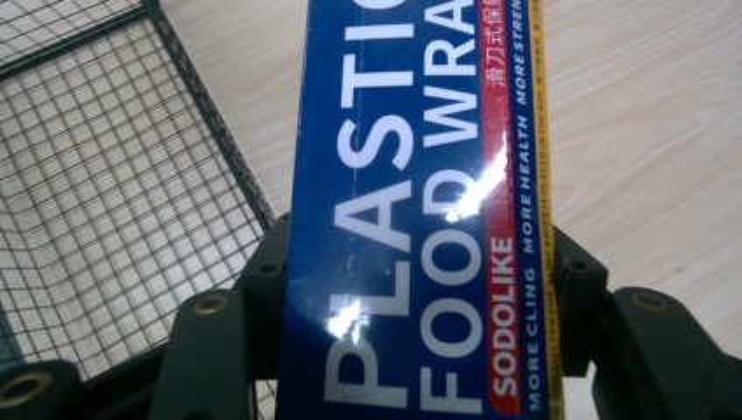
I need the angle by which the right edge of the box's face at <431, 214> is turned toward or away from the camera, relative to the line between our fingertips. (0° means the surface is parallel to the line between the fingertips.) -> toward the camera by 2°
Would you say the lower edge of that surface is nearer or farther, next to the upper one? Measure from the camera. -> nearer
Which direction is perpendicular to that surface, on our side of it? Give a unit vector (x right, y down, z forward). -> x=-0.04, y=-0.21, z=-0.98
